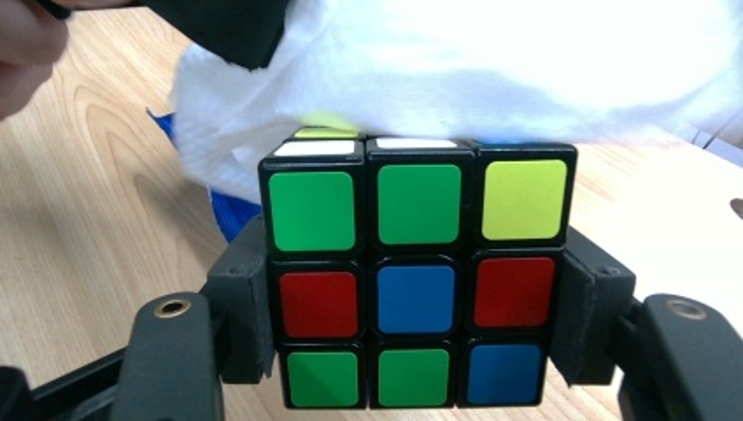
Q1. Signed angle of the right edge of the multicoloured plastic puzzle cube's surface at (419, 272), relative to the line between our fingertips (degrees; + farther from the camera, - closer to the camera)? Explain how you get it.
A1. Normal (right, down, forward): x=0.03, y=0.26, z=-0.96
Line between the fingertips: x=1.00, y=0.01, z=0.01
Result: 1

